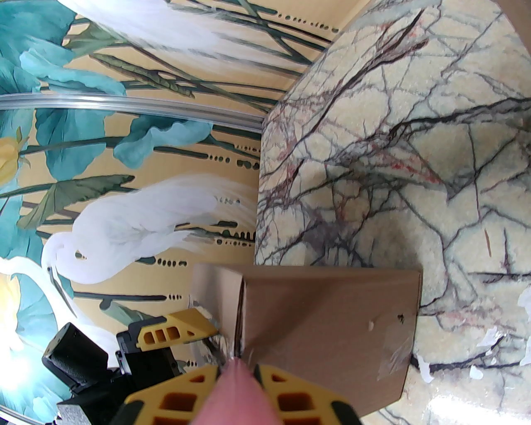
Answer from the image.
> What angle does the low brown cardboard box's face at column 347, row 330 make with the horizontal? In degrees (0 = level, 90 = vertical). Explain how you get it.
Normal (right, down, forward): x=0.44, y=-0.12, z=-0.89
Up: x=-0.93, y=-0.12, z=-0.35
Result: 85°.
